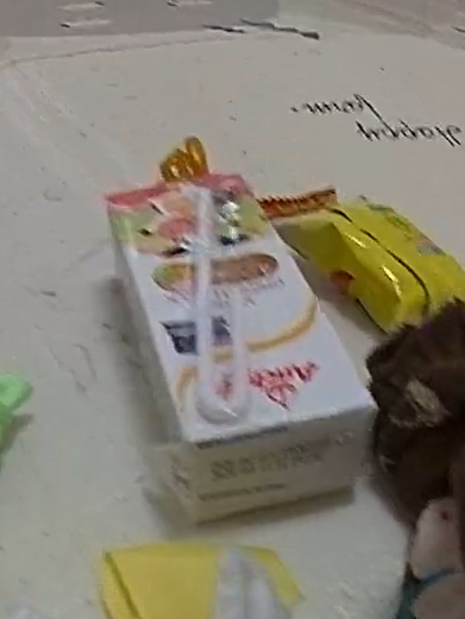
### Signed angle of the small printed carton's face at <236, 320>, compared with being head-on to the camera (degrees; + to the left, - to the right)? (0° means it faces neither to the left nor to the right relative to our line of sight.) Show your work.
Normal (right, down, forward): x=0.01, y=-0.75, z=-0.66
Result: -1

